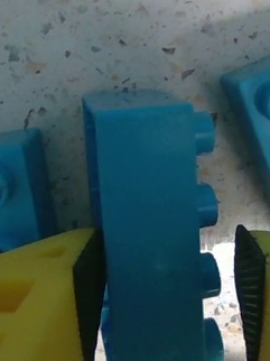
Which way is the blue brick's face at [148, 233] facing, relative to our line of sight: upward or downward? downward
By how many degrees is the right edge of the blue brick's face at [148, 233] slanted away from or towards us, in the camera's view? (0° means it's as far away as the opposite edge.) 6° away from us
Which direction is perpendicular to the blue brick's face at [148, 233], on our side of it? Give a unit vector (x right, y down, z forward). x=0.07, y=0.29, z=-0.96
